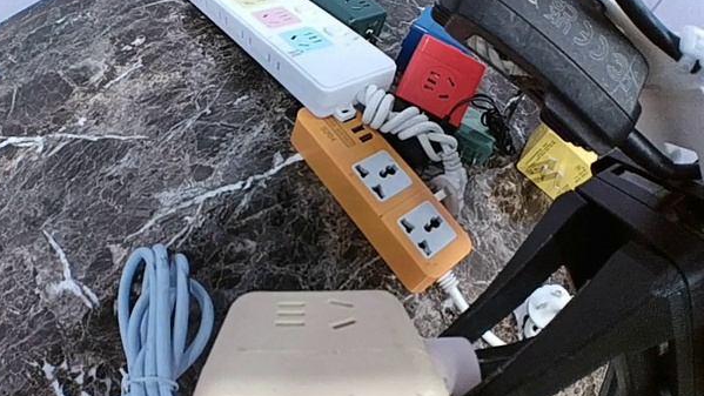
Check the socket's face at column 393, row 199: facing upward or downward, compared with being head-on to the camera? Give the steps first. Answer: Normal (right, down, forward): (0.26, -0.50, -0.83)
Result: up
